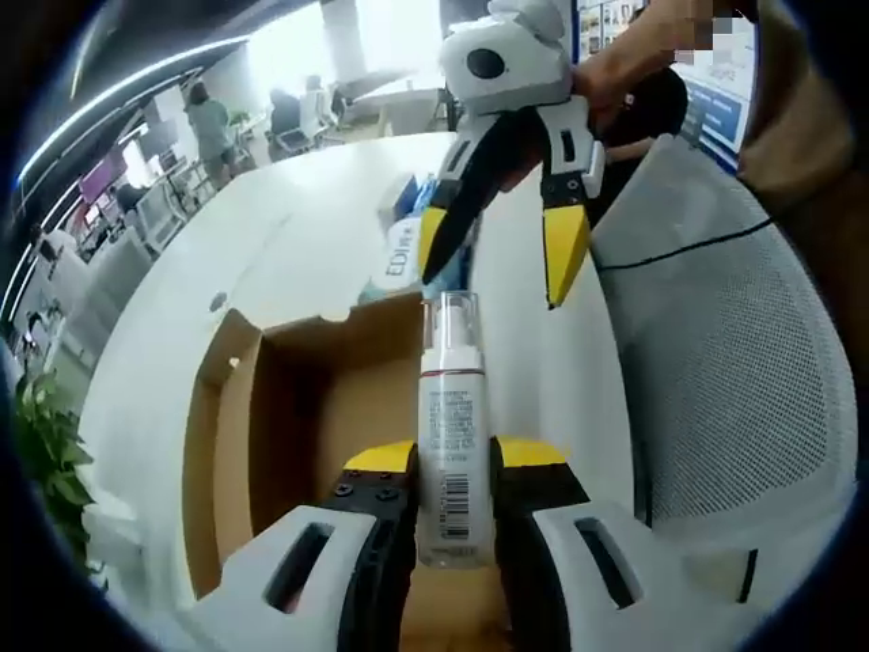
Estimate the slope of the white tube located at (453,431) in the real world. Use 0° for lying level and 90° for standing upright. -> 3 degrees.
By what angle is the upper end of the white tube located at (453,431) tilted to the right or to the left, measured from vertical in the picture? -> 1 degree left.
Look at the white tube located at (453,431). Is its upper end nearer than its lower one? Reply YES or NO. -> NO
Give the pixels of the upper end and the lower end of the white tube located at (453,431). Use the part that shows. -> (450,292) and (455,567)
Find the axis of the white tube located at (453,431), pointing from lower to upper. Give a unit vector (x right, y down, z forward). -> [0.01, -0.84, 0.55]
